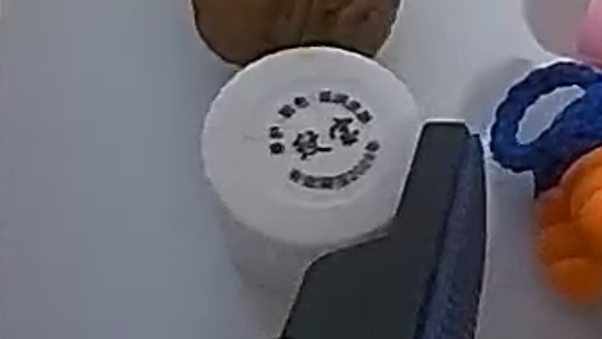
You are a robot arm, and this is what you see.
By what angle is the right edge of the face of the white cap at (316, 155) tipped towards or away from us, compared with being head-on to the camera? 6° towards us.
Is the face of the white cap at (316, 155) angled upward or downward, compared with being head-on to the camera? Upward.
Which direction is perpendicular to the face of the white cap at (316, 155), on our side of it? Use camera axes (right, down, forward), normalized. (-0.11, -0.37, -0.92)
